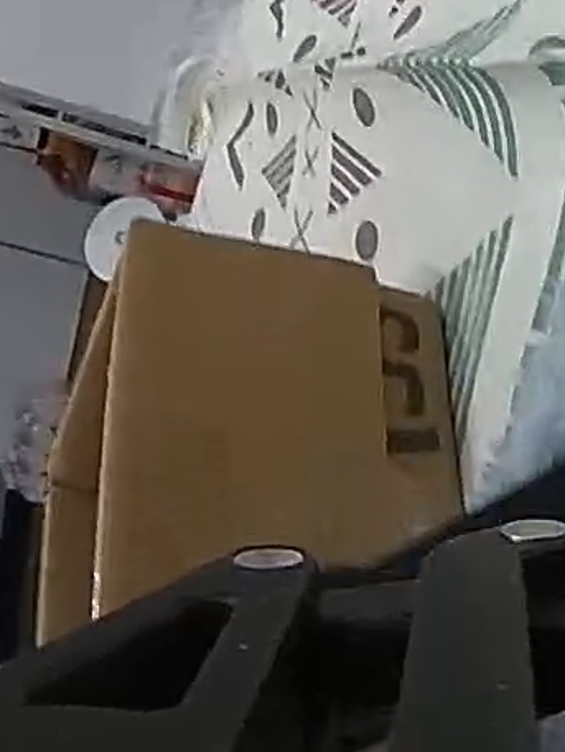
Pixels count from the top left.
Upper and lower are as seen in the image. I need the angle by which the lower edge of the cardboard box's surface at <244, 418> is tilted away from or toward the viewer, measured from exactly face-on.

34° toward

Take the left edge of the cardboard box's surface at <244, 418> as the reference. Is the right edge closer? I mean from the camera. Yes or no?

no

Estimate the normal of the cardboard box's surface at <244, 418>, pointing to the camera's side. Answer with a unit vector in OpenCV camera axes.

(0.26, -0.57, -0.78)

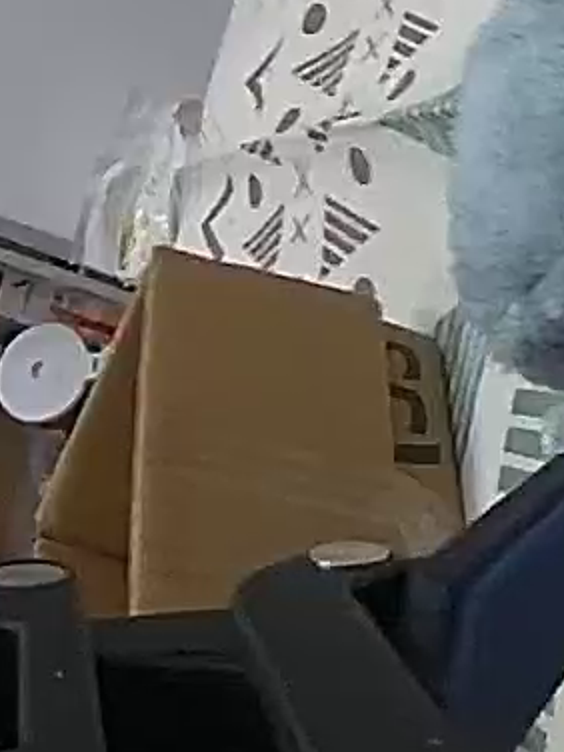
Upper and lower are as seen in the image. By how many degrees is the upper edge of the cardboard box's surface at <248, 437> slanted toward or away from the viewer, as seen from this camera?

41° away

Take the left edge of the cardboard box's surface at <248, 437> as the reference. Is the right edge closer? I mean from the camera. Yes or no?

no

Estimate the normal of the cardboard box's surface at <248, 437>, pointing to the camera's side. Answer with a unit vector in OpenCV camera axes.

(0.31, -0.66, -0.69)

